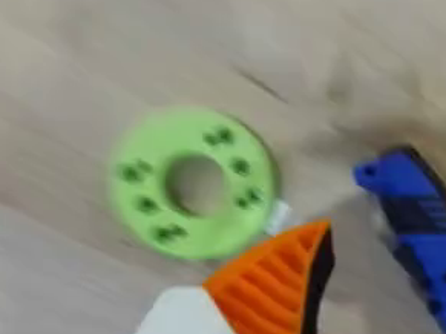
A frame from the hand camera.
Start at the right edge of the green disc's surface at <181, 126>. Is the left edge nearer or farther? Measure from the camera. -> Farther.
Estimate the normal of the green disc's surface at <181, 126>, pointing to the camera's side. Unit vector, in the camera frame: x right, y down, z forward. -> x=-0.18, y=0.02, z=-0.98
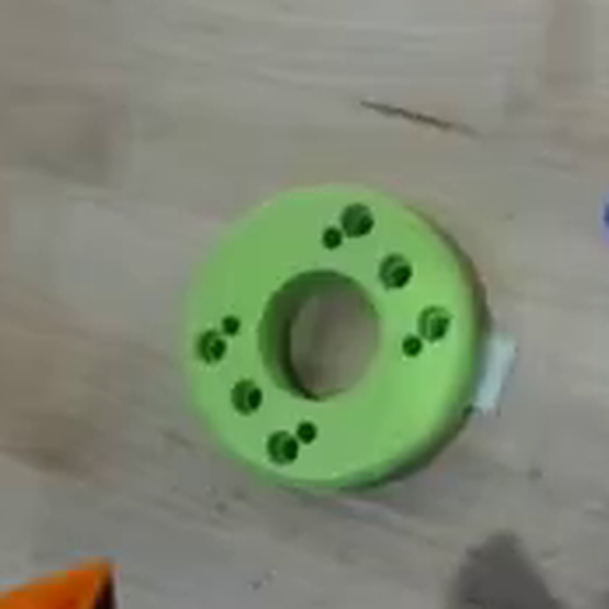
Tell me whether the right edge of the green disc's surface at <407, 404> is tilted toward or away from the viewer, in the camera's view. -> Toward.
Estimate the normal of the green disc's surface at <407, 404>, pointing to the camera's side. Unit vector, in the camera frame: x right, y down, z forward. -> x=-0.35, y=-0.18, z=-0.92
